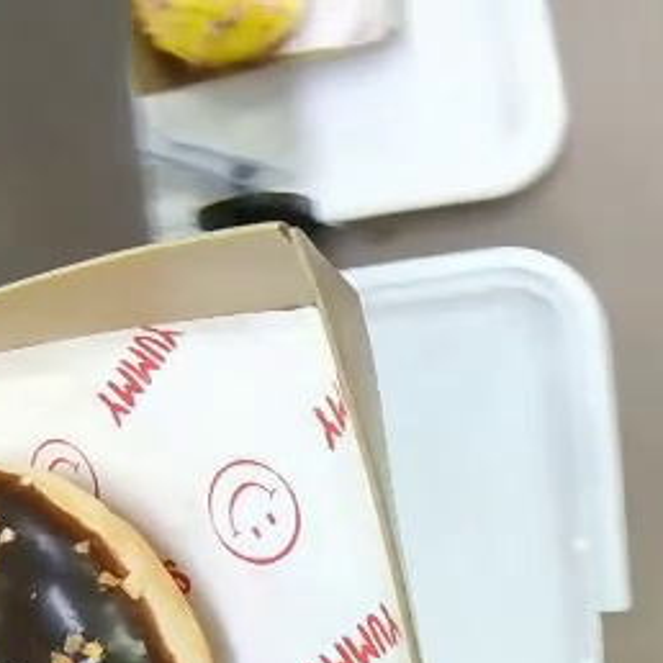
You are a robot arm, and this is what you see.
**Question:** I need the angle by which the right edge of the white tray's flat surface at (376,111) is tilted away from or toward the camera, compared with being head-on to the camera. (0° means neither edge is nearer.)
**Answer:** Toward the camera by 16°

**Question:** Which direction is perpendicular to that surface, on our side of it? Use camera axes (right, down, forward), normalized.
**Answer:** x=-0.31, y=-0.07, z=-0.95

